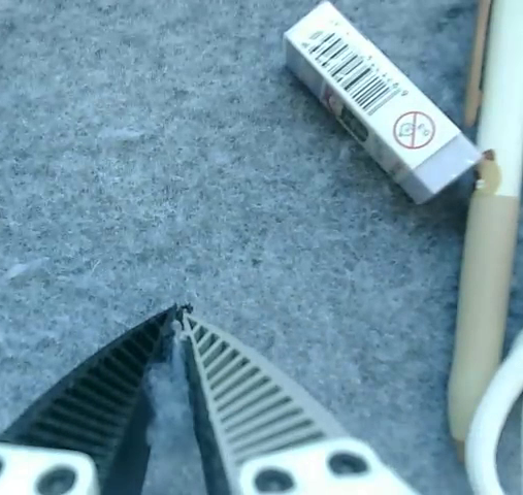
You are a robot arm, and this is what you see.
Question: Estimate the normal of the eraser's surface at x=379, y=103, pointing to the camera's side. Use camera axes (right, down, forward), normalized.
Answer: x=-0.04, y=-0.05, z=-1.00

